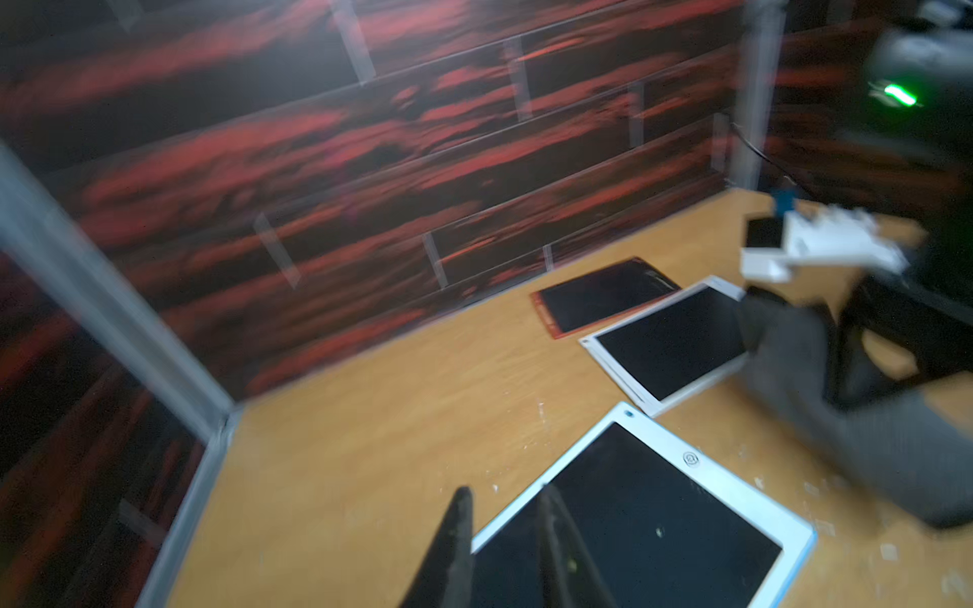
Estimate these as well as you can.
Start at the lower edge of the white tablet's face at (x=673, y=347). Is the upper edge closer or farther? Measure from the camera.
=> Farther
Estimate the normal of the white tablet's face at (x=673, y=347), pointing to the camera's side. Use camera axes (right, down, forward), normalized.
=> (-0.26, -0.81, -0.52)
